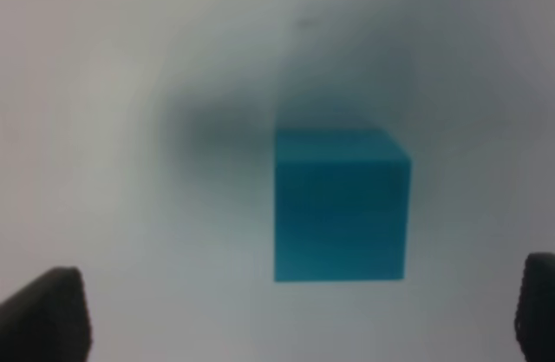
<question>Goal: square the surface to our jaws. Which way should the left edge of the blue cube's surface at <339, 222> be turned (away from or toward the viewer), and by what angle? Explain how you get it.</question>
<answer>Normal (right, down, forward): x=0.03, y=0.24, z=-0.97
Line between the fingertips: x=1.00, y=0.00, z=0.03
Result: 0 degrees.</answer>
